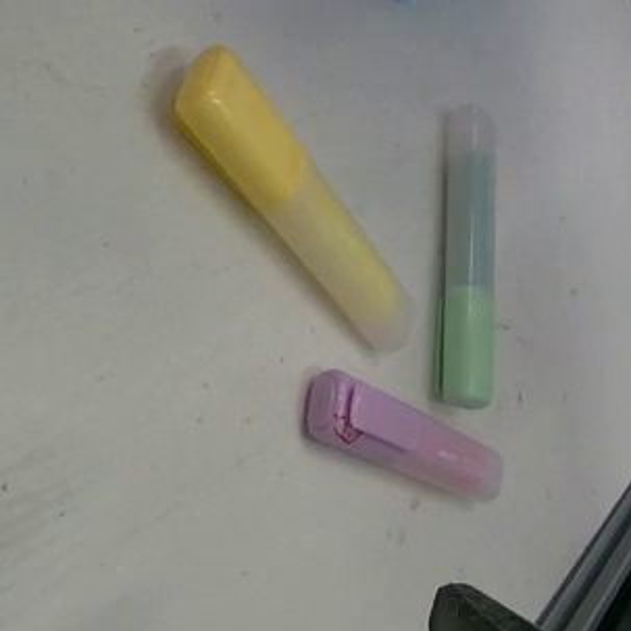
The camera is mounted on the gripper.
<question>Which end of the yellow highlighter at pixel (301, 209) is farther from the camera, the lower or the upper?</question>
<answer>the lower end</answer>
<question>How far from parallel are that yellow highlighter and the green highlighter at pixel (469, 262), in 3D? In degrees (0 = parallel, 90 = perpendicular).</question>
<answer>68 degrees</answer>
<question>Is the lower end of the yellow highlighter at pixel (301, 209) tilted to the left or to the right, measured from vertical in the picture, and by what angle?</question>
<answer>to the right by 38 degrees</answer>
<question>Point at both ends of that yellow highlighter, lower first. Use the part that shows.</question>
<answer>(405, 341) and (189, 66)</answer>
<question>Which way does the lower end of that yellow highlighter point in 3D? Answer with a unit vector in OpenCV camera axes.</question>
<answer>x=0.52, y=0.58, z=0.62</answer>
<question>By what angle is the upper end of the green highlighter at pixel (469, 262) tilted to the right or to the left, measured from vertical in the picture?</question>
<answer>0 degrees</answer>
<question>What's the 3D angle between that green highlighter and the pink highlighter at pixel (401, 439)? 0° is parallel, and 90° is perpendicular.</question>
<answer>82 degrees</answer>
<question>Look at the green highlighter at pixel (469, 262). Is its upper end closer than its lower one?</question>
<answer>nope</answer>
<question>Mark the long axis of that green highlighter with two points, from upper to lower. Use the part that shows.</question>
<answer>(470, 104) and (467, 407)</answer>
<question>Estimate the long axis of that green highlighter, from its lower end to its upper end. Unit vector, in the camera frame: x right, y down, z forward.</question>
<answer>x=0.01, y=-0.96, z=0.28</answer>
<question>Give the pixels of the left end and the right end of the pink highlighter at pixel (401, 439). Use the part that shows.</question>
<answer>(305, 394) and (501, 485)</answer>
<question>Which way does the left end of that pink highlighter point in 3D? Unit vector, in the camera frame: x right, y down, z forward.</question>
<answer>x=-0.61, y=-0.35, z=-0.71</answer>
